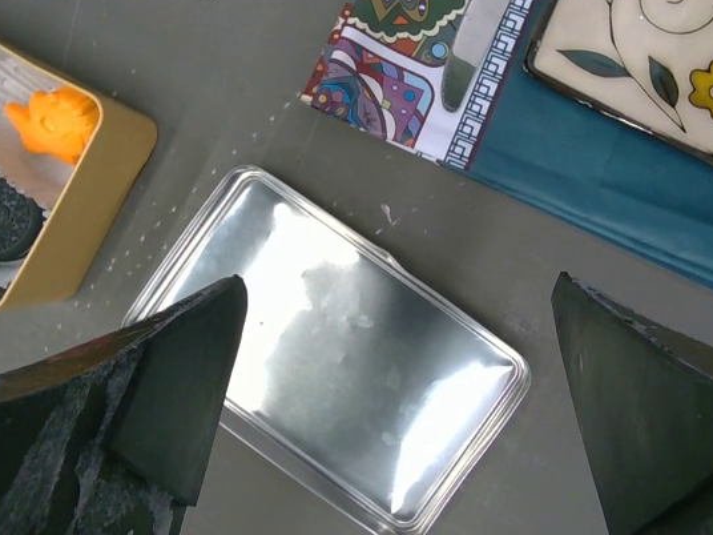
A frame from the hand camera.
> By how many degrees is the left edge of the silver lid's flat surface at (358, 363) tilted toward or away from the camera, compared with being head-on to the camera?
7° away
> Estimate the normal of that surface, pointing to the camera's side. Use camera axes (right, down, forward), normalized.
(-0.13, 0.05, -0.99)
